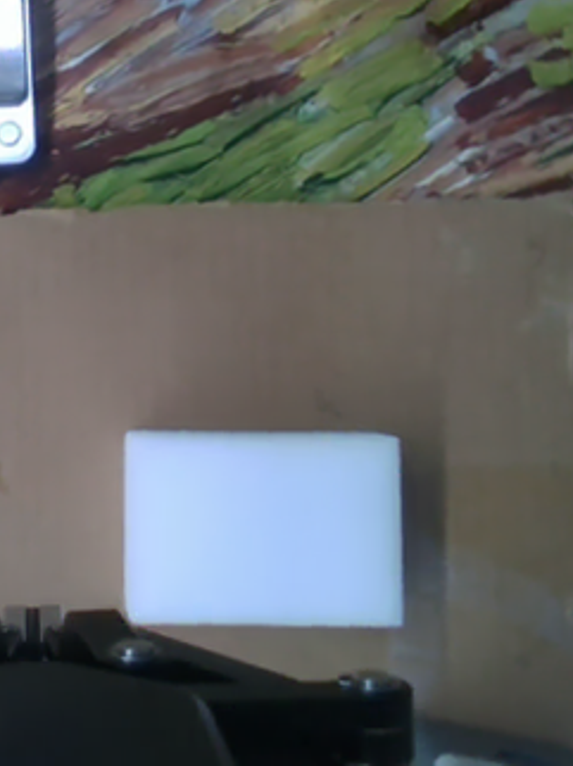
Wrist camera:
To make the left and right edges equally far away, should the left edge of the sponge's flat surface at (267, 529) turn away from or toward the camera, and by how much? Turn it 9° away from the camera.
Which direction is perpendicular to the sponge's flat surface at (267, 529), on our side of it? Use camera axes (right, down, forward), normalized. (0.18, -0.02, -0.98)
